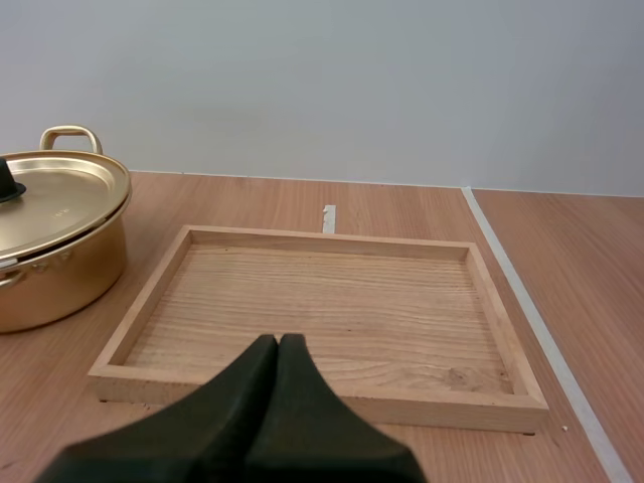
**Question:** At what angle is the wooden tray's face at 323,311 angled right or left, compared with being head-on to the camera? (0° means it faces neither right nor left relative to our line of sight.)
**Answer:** right by 2°

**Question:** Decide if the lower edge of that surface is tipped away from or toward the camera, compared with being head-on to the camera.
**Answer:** toward

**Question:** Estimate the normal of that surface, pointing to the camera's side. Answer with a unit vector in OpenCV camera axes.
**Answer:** [0.03, -0.81, -0.58]

